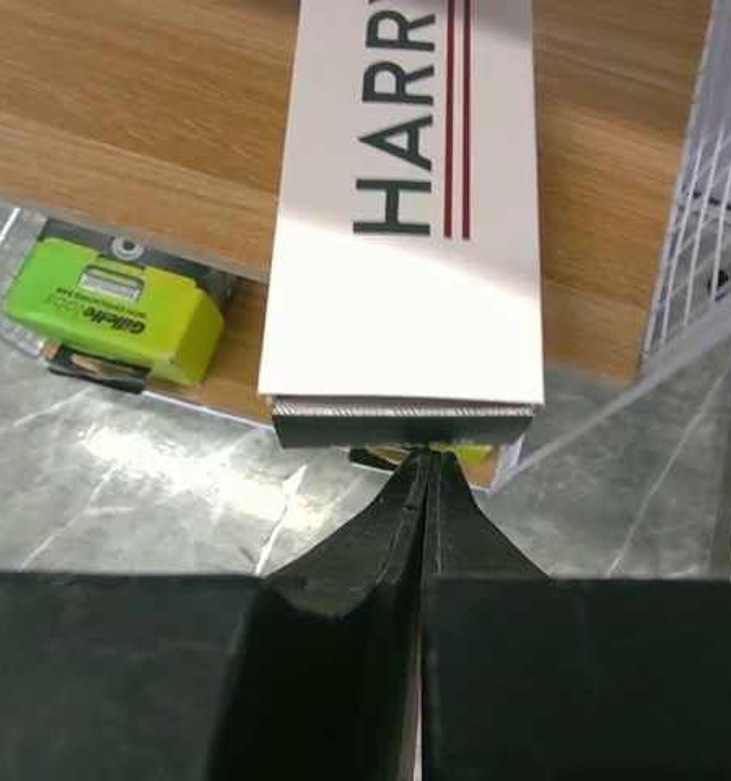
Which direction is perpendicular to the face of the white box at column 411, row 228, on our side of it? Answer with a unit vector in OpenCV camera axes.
(-0.04, -0.32, -0.95)
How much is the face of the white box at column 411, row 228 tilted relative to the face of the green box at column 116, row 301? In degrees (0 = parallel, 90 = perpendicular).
3°
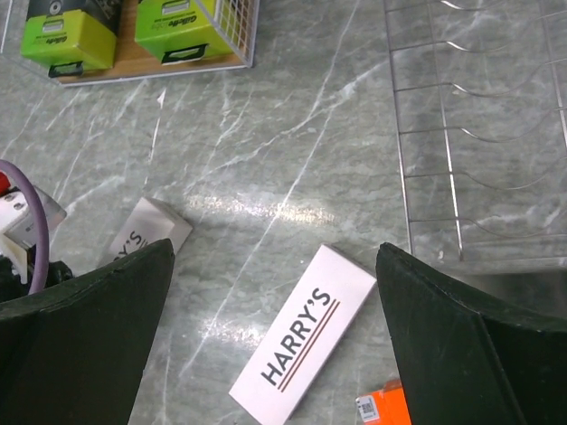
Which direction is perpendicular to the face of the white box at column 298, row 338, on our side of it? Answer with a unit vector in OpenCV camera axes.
(-0.32, -0.13, -0.94)
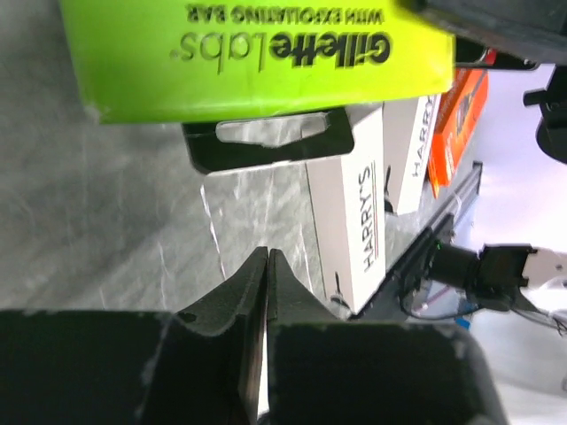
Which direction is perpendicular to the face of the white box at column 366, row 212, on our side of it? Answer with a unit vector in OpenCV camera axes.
(0.73, 0.24, -0.64)
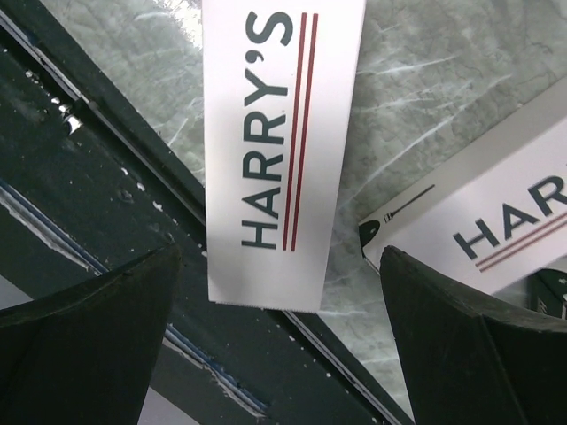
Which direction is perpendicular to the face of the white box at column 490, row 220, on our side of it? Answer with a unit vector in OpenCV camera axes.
(-0.11, 0.42, -0.90)
